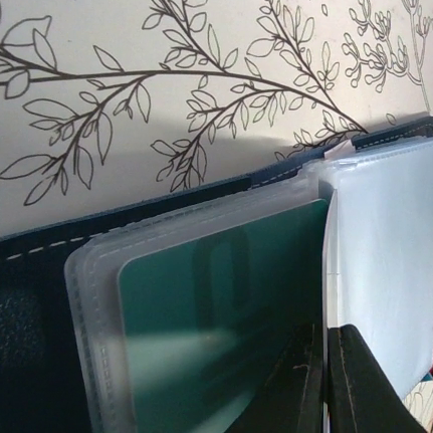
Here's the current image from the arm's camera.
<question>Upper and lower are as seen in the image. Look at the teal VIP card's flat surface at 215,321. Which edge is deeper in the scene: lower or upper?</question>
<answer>The lower edge</answer>
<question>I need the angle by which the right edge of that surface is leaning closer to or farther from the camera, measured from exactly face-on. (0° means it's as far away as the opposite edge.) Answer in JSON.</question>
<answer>{"direction": "farther", "degrees": 43}</answer>
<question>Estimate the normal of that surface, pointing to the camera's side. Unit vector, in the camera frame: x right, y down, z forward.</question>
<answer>(0.63, 0.19, -0.75)</answer>
